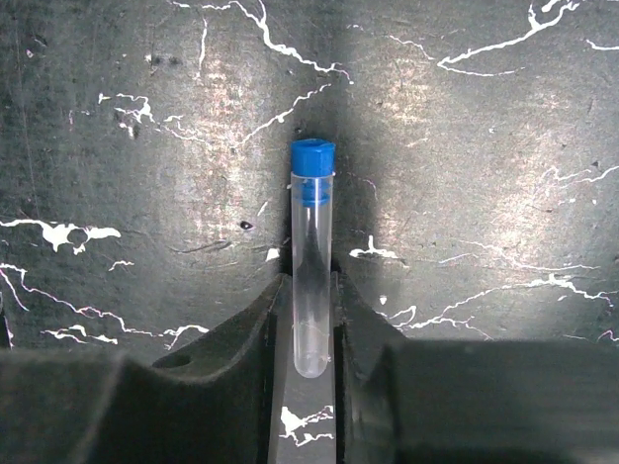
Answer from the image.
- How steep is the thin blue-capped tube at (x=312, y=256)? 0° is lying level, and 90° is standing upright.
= 4°.
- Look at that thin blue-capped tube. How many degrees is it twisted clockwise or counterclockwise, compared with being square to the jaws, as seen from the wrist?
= CW by 2°.
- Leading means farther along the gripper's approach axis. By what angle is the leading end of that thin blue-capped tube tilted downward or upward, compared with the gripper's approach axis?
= Up by 65°.
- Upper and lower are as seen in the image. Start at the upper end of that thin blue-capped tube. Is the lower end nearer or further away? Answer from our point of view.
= Further away.
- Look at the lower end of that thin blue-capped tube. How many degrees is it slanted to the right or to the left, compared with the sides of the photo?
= Left by 1°.
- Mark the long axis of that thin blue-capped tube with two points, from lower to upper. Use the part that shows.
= (x=311, y=377) and (x=314, y=138)
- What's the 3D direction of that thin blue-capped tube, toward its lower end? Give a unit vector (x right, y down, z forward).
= x=-0.01, y=0.91, z=0.42
